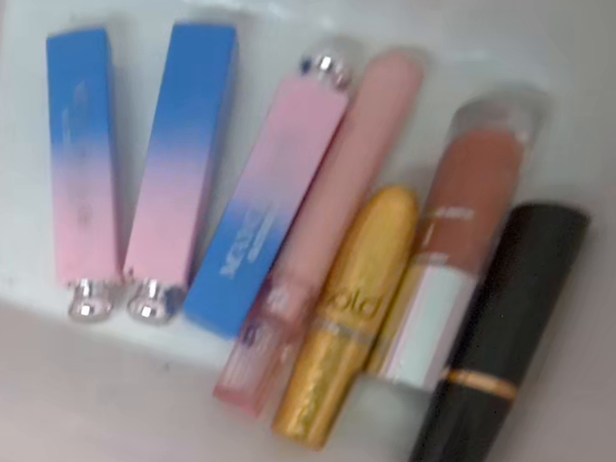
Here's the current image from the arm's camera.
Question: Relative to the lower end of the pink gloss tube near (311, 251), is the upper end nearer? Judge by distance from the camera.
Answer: Nope.

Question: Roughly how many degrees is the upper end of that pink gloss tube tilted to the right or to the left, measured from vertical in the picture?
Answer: Right by 26°.

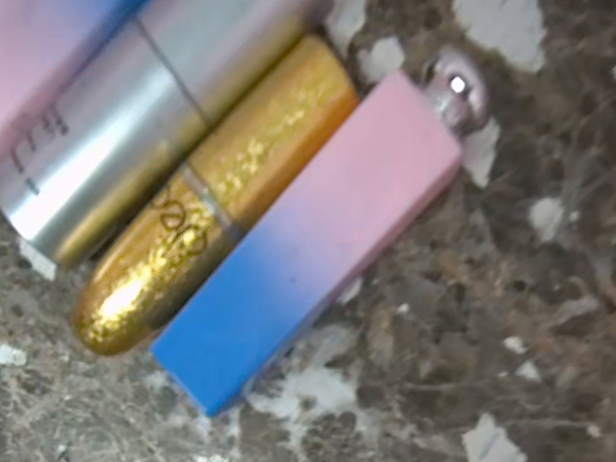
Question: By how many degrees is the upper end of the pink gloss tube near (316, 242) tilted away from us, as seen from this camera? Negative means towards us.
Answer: 3

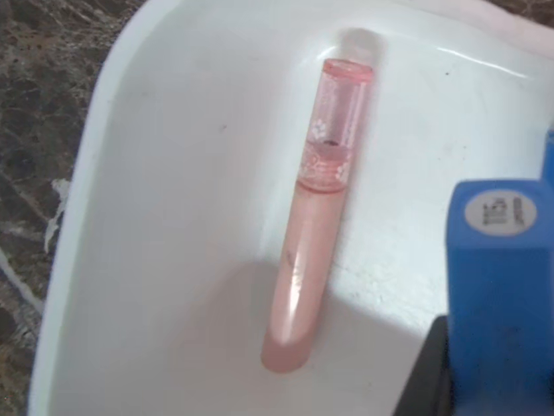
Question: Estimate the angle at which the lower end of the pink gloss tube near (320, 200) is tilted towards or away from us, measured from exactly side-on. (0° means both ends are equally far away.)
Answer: Away by 27°.

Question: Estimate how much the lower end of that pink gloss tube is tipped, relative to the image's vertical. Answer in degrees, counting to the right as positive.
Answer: -13

